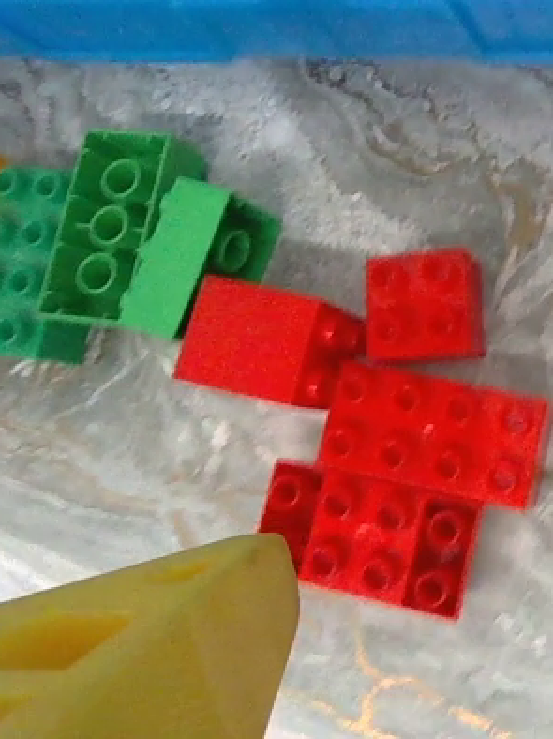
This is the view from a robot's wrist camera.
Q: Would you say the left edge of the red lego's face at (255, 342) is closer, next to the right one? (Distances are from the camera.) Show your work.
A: Normal (right, down, forward): x=-0.49, y=-0.08, z=-0.87
Result: nope
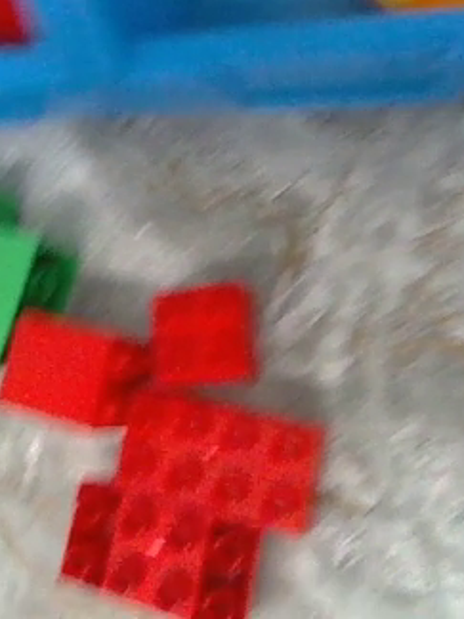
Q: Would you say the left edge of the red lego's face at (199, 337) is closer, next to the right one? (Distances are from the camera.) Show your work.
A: Normal (right, down, forward): x=-0.29, y=-0.10, z=-0.95
Result: nope
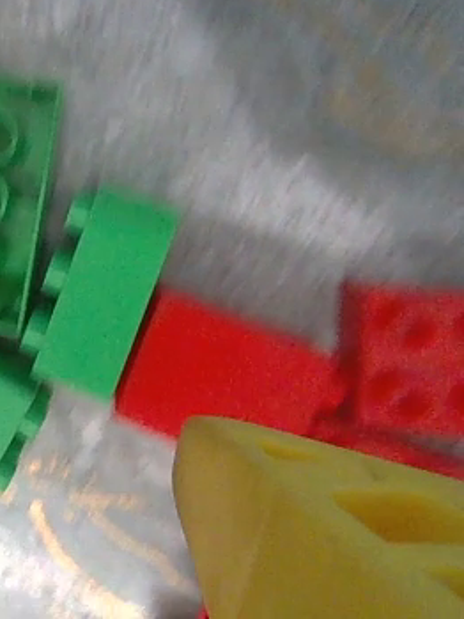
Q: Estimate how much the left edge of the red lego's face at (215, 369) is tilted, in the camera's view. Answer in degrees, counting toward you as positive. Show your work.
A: Normal (right, down, forward): x=0.15, y=0.19, z=-0.97
Result: 7
